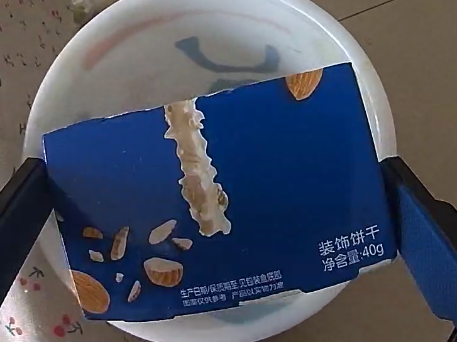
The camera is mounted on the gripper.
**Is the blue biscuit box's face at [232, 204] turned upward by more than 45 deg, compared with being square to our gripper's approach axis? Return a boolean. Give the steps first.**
Normal (right, down, forward): (-0.07, 0.03, -1.00)
Fingers: (-0.04, -0.53, 0.84)
Result: false

